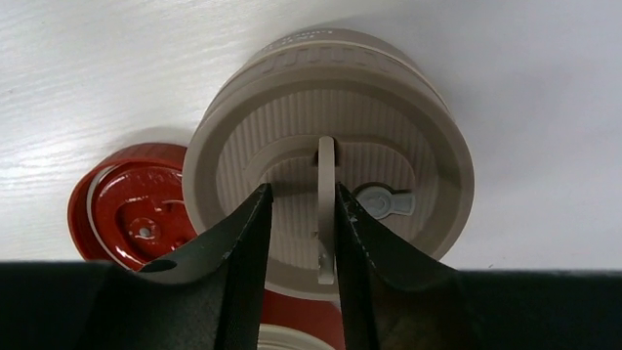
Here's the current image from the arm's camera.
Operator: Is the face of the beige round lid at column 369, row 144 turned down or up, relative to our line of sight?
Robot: down
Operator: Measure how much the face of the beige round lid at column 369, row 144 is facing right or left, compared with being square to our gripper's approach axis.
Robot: left by 5°
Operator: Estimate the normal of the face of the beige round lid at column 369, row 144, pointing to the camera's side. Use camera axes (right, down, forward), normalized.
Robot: [-0.07, 0.53, -0.84]
